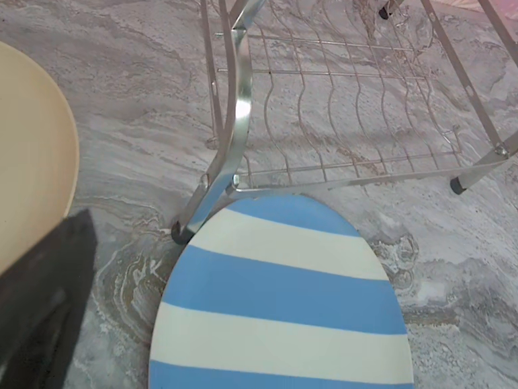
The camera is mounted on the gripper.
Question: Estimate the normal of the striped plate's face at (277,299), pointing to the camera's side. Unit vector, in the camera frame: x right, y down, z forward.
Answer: [0.39, -0.31, -0.87]

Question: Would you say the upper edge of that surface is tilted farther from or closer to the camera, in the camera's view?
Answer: Farther.

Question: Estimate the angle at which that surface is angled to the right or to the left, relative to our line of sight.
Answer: 25 degrees right.

